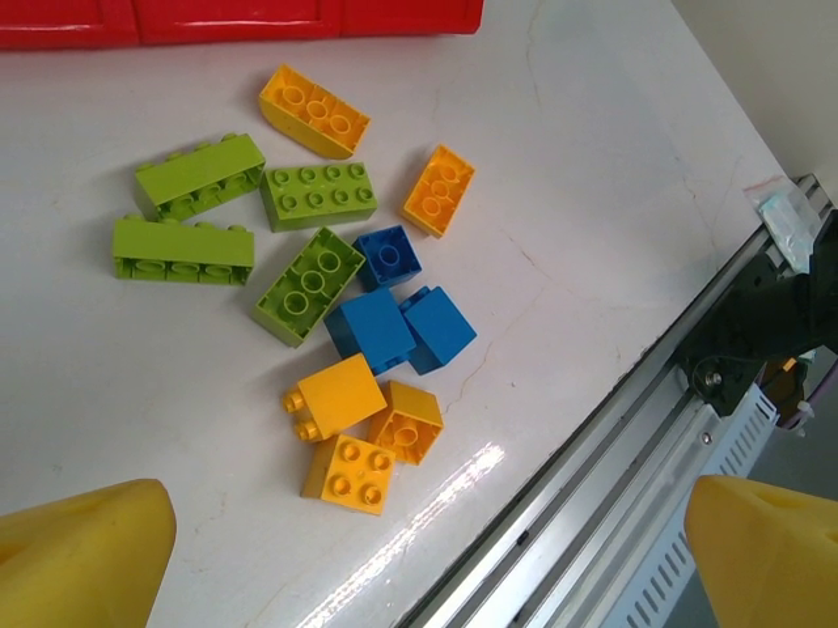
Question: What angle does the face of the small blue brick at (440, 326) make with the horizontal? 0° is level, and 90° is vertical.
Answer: 1°

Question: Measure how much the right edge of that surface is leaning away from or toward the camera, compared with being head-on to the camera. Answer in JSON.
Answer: {"direction": "away", "degrees": 29}

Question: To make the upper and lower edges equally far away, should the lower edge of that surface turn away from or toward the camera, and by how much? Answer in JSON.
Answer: {"turn": "away", "degrees": 16}

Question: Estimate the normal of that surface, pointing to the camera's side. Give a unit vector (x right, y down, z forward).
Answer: [0.44, -0.27, -0.86]

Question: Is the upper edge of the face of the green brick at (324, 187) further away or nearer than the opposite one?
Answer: Further away

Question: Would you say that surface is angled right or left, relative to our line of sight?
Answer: Right

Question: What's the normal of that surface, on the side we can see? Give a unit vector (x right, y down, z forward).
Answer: [0.42, -0.28, -0.86]

